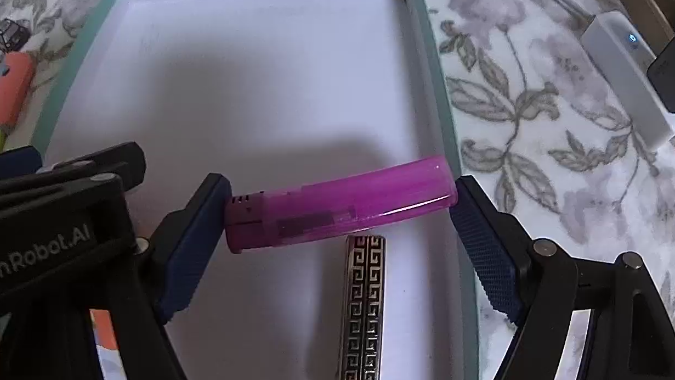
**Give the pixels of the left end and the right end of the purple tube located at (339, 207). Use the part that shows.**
(225, 229) and (452, 176)

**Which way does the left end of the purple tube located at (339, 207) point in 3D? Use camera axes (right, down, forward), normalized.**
[-0.97, 0.23, -0.02]

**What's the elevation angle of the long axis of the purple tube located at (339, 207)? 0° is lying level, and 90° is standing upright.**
4 degrees

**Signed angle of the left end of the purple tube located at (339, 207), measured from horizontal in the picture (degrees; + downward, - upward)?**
13

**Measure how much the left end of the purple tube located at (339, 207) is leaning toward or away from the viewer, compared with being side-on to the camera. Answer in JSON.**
{"direction": "toward", "degrees": 1}

